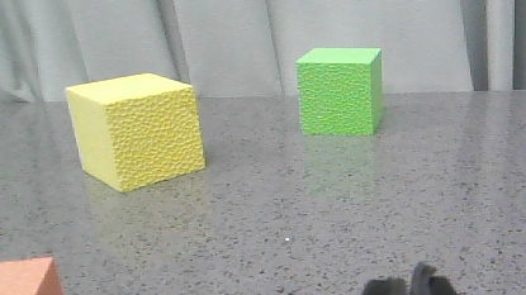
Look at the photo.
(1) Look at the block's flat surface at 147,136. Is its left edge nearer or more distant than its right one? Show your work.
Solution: Normal (right, down, forward): [0.57, 0.23, -0.79]
Result: nearer
